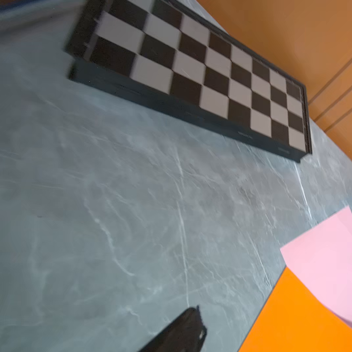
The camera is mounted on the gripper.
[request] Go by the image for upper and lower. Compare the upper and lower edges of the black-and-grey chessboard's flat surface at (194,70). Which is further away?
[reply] The upper edge.
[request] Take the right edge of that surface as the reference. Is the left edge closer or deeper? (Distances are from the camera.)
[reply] Closer.
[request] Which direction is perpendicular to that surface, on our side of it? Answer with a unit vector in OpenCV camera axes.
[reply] (0.21, -0.39, -0.90)
